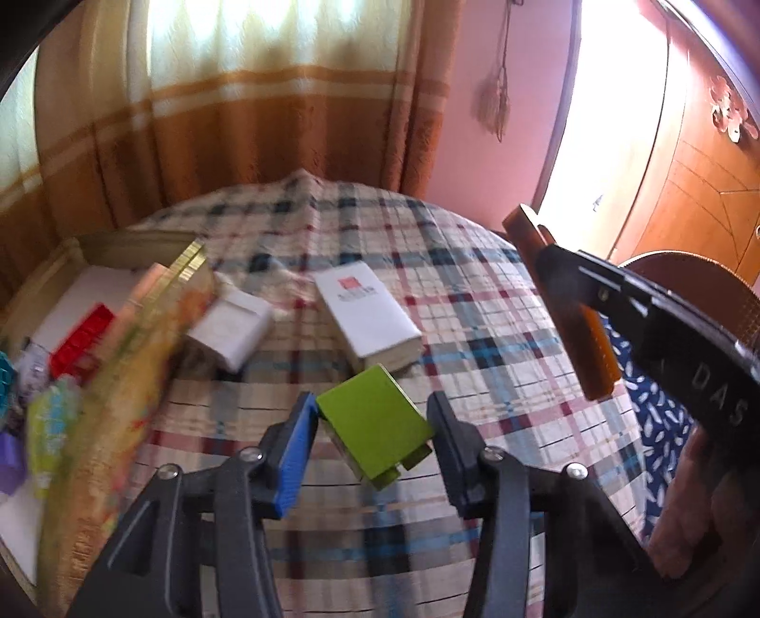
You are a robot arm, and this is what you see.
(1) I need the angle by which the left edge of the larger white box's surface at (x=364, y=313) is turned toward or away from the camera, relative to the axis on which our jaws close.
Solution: 4 degrees toward
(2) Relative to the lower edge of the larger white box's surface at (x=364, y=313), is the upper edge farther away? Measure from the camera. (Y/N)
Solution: Y
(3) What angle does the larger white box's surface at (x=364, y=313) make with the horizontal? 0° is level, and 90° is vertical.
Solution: 2 degrees
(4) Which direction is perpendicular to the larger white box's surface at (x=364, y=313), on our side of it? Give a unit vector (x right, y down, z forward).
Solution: (0.10, -0.72, -0.68)
